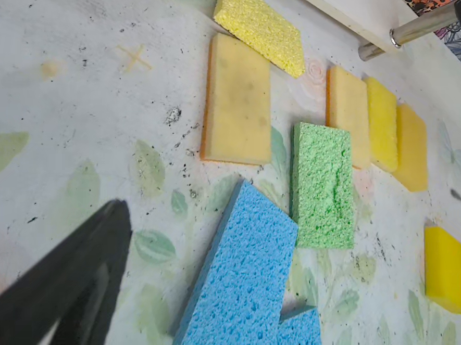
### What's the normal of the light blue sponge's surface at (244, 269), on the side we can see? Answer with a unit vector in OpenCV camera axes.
x=0.55, y=-0.26, z=-0.79

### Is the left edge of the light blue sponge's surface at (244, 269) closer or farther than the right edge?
Closer

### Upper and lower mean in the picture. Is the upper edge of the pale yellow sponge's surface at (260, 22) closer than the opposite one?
No

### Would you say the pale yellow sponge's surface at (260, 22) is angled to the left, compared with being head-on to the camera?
No

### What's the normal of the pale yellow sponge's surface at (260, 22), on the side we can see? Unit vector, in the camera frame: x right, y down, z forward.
x=0.60, y=-0.40, z=-0.70

